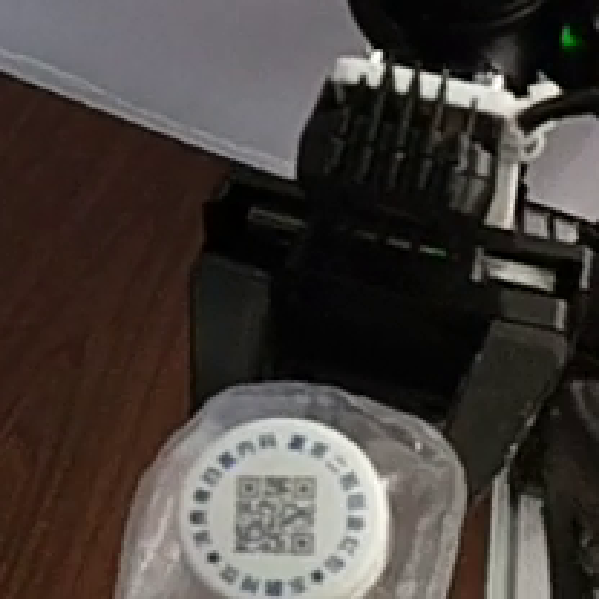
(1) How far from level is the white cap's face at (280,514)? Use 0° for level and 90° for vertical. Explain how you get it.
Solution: Normal (right, down, forward): x=-0.10, y=-0.38, z=-0.92
Up: x=0.28, y=-0.68, z=-0.68
Result: 31 degrees
